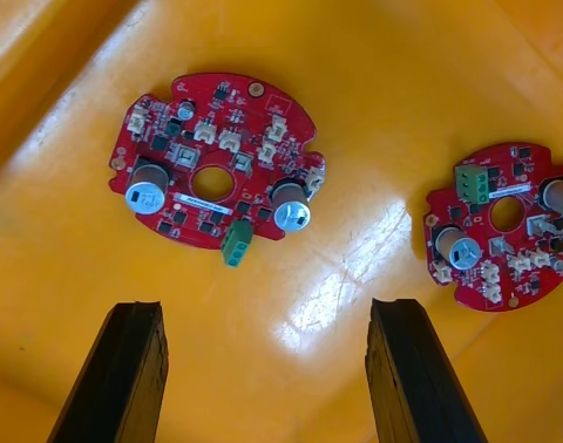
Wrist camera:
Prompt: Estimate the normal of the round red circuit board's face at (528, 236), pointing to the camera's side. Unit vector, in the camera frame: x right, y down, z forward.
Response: x=0.16, y=0.34, z=-0.93

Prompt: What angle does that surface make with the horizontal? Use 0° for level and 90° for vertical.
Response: 10°.

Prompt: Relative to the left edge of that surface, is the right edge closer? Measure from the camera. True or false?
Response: False.

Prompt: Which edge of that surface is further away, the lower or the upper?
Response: The lower edge.

